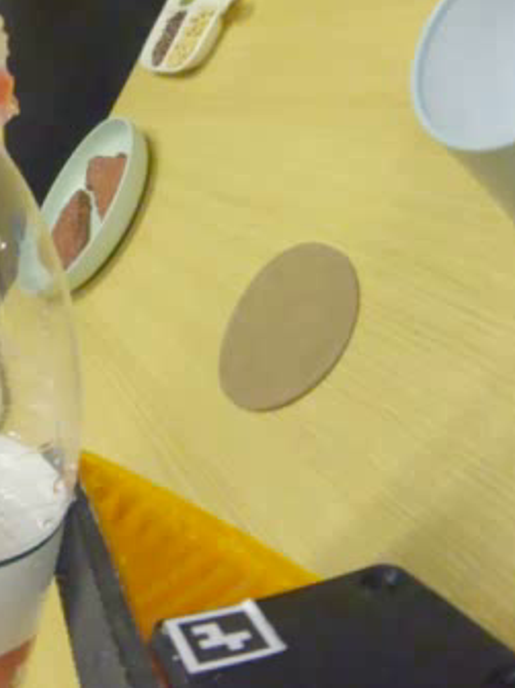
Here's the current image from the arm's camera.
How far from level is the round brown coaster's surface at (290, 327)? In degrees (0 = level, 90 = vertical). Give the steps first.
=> Normal (right, down, forward): [-0.71, -0.38, -0.60]
Up: [-0.70, -0.37, -0.61]
Result: 1°.
